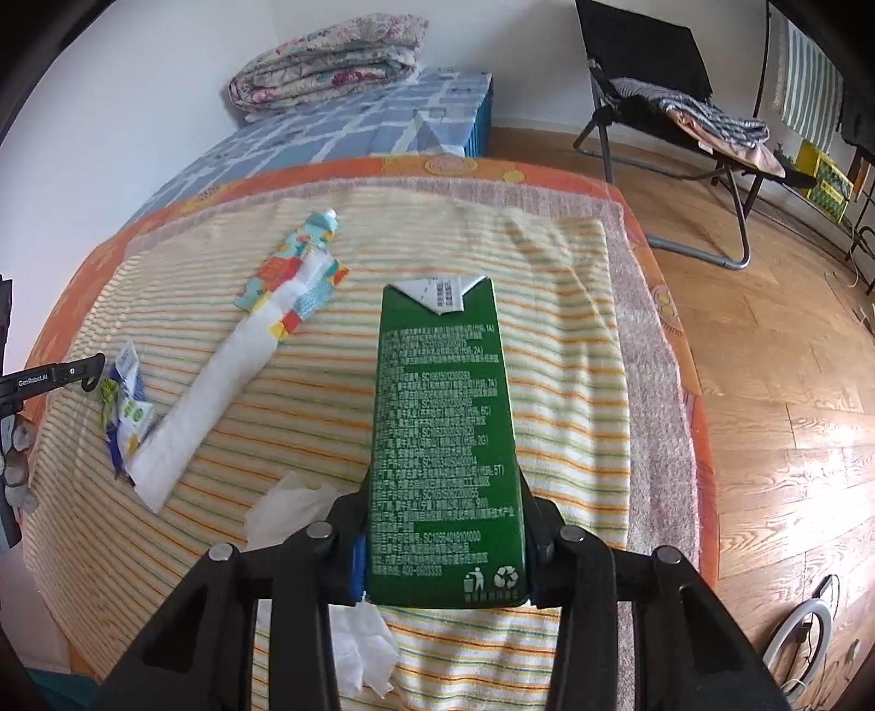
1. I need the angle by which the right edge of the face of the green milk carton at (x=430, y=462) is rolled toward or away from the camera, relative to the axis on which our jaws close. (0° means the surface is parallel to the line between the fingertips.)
Toward the camera by 4 deg
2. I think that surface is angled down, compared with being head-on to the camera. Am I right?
Nope
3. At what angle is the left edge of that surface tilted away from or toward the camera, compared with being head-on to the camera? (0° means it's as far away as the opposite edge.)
Away from the camera by 6 deg
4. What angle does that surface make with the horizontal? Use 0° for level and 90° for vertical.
1 deg
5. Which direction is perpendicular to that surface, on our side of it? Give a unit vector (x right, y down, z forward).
(-0.08, -0.55, -0.83)
